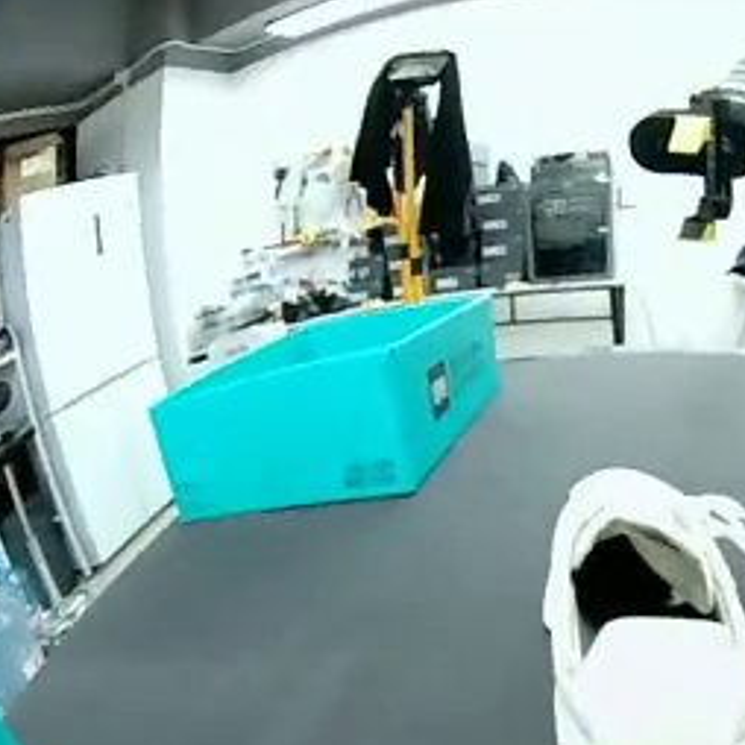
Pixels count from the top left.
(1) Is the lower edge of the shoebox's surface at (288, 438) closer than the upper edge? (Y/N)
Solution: N
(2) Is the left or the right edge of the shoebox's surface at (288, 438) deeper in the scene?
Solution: The left edge
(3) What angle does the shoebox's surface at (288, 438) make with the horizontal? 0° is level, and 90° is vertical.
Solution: 90°
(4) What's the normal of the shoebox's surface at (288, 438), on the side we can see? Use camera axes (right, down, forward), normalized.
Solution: [-0.38, 0.25, -0.89]
